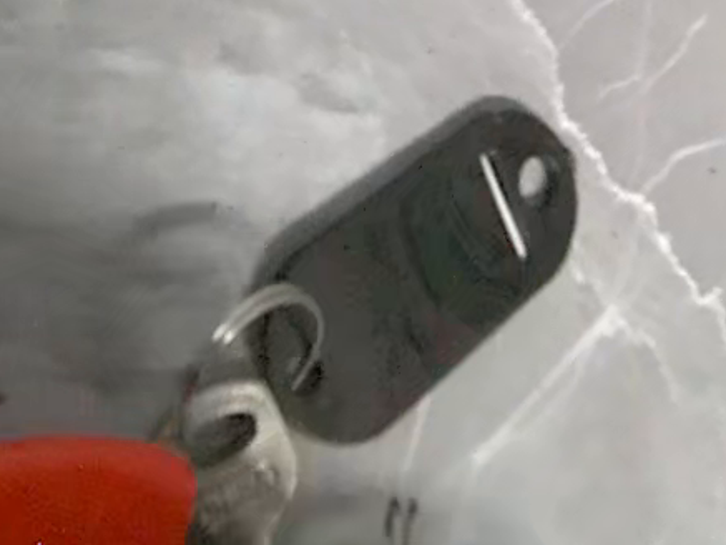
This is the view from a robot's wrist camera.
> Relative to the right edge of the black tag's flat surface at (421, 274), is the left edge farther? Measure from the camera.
no
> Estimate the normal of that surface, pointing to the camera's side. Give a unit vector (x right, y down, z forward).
(0.53, 0.05, -0.85)
